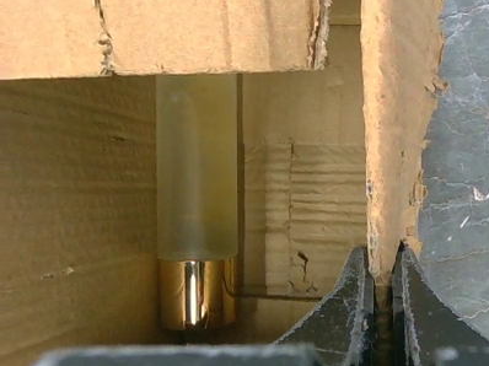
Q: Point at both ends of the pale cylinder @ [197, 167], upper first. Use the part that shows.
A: [194, 72] and [201, 260]
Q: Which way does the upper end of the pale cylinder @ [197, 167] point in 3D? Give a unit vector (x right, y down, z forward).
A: [-0.02, -1.00, -0.04]
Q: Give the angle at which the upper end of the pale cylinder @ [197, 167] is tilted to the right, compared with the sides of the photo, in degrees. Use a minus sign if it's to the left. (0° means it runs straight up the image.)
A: -2
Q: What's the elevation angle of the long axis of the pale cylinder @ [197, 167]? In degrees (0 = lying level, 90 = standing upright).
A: 3°
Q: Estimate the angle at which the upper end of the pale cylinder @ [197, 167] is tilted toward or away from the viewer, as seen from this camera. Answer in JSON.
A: {"direction": "none", "degrees": 0}
